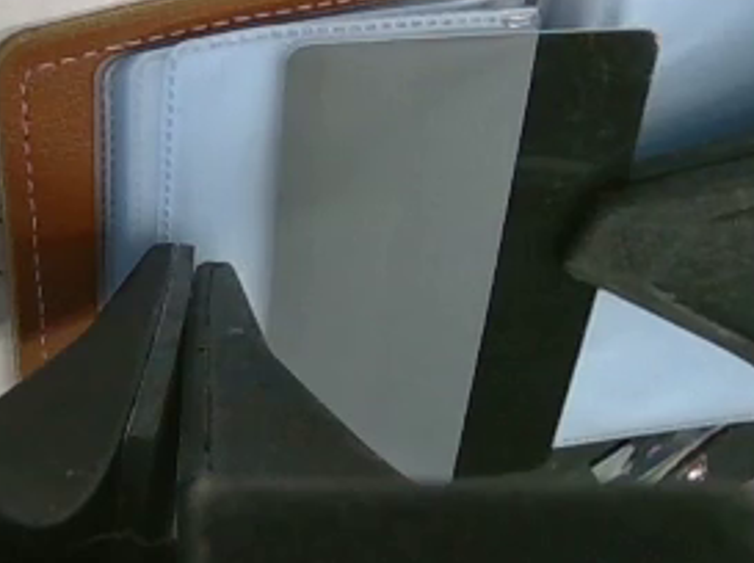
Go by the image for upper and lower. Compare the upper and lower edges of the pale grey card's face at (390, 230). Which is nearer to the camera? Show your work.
Normal (right, down, forward): (0.29, 0.57, -0.77)
Result: The upper edge

